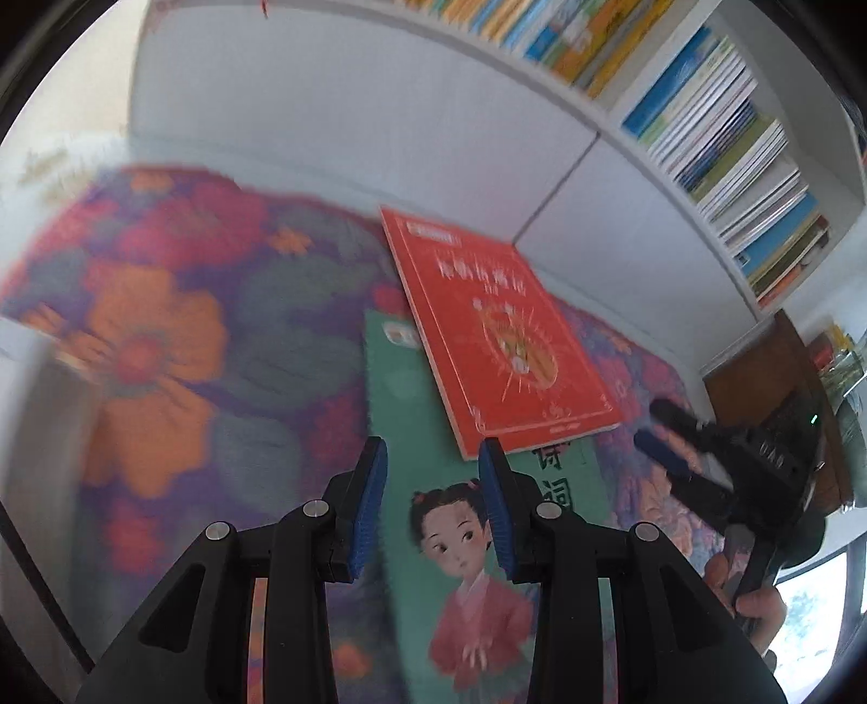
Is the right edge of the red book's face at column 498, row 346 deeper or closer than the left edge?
deeper
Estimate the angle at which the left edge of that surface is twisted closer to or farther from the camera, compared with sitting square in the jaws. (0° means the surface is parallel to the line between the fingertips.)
25 degrees closer
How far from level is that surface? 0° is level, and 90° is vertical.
4 degrees
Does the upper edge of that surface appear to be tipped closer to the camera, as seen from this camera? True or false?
false
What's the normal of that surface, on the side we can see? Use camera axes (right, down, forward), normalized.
x=0.45, y=-0.60, z=-0.67
